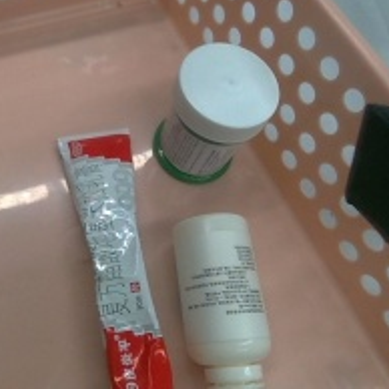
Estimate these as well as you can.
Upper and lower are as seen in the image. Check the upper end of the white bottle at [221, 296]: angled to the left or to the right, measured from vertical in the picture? Left.
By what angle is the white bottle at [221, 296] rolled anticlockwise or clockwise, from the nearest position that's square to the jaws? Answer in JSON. {"direction": "anticlockwise", "degrees": 6}
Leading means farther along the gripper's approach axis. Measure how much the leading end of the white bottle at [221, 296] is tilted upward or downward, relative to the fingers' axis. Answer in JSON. {"direction": "up", "degrees": 49}
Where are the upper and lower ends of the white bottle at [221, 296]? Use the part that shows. [208, 214] and [235, 388]
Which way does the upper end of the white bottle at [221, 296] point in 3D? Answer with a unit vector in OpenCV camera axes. [-0.13, -0.95, 0.27]
